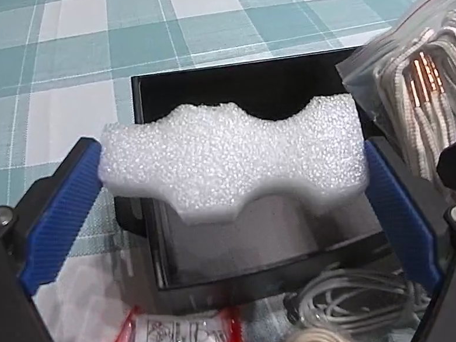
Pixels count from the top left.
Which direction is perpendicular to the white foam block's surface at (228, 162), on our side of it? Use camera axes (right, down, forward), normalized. [0.02, -0.21, -0.98]
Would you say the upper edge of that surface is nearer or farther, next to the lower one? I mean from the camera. Farther
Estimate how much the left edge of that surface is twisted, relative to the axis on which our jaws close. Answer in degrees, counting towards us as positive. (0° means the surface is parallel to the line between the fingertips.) 1
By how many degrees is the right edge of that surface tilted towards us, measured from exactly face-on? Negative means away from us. -1
